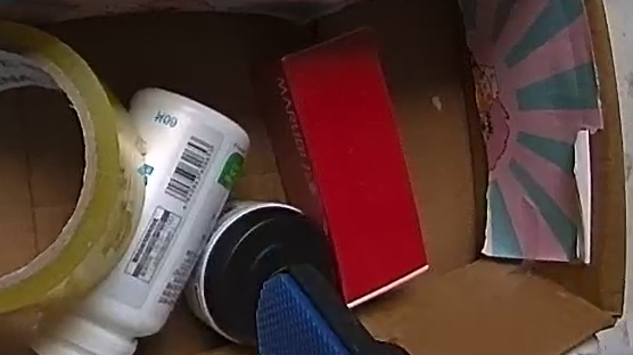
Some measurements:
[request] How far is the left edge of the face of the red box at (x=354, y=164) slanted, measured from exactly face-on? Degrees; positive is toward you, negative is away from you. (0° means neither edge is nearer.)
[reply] 26
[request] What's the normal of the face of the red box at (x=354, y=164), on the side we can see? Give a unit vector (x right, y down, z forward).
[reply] (0.40, 0.06, -0.92)
